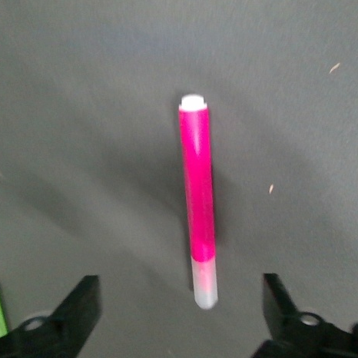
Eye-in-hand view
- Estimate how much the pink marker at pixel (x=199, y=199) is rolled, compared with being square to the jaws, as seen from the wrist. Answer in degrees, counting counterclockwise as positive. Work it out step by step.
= Ends: lower (x=207, y=308); upper (x=191, y=94)
Axis, upper to lower (right, down, forward): (0.09, 0.95, 0.29)
Fingers: (0.08, -0.07, 0.99)
Result: 3
